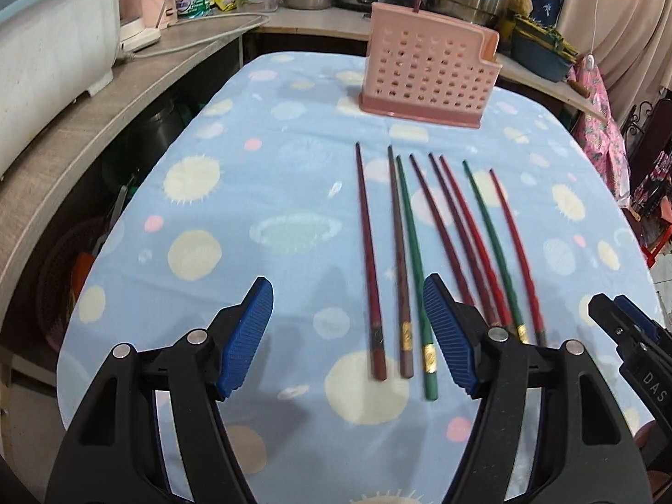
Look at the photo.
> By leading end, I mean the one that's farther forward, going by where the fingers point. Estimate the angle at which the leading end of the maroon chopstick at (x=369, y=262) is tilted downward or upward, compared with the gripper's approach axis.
33 deg up
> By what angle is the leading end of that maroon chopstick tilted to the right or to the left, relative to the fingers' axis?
2 deg left
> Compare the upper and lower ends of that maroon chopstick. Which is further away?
Upper
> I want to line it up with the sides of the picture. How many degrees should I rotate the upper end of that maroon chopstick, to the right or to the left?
Turn it 6 deg right
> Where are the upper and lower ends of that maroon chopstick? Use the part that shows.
(x=357, y=142) and (x=380, y=381)
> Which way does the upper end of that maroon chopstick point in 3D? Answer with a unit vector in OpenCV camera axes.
(-0.02, -0.85, 0.53)
